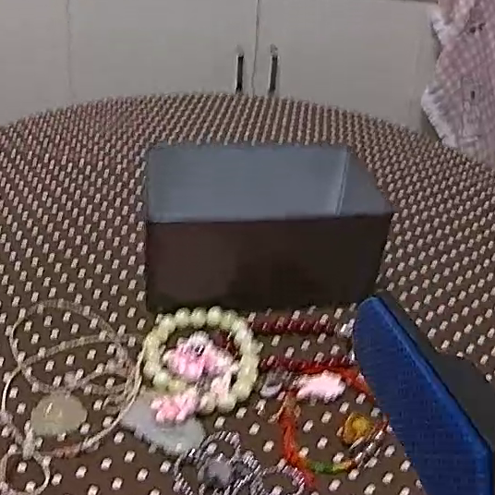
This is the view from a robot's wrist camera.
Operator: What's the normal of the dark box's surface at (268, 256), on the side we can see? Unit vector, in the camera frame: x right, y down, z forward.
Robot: (0.16, 0.58, -0.80)
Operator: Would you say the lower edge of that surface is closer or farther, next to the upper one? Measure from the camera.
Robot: farther
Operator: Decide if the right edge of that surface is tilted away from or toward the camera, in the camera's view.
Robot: away
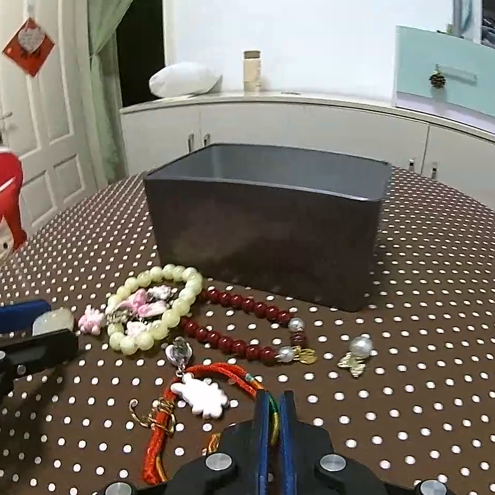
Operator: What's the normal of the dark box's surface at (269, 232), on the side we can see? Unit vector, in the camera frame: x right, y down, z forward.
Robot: (-0.42, 0.47, -0.78)
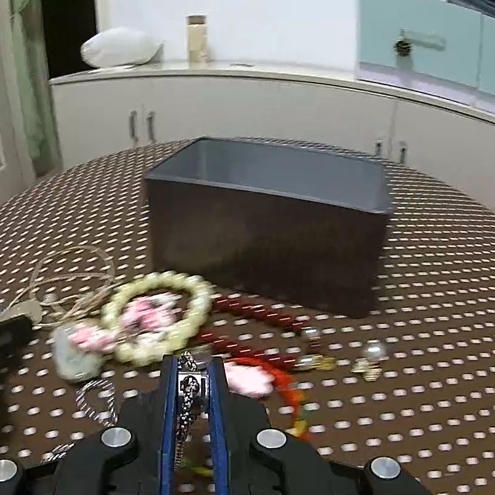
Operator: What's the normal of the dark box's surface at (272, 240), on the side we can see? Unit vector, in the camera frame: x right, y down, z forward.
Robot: (-0.28, 0.49, -0.83)
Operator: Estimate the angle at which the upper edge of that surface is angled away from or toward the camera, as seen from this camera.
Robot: toward by 29°
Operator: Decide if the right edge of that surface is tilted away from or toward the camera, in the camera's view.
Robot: toward
